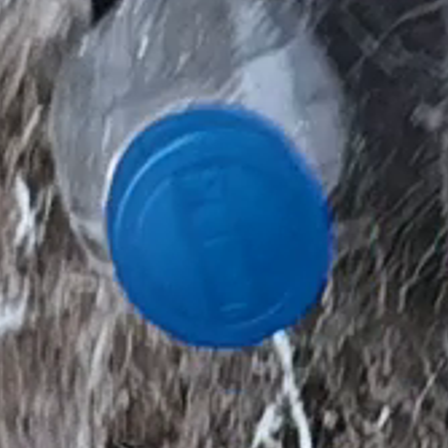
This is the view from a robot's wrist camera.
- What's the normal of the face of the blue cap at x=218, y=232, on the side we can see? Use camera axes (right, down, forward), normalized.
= x=0.16, y=0.30, z=-0.94
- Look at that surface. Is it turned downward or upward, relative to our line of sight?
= down
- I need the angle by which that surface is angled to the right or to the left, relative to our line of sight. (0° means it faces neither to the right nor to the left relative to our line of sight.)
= right by 9 degrees
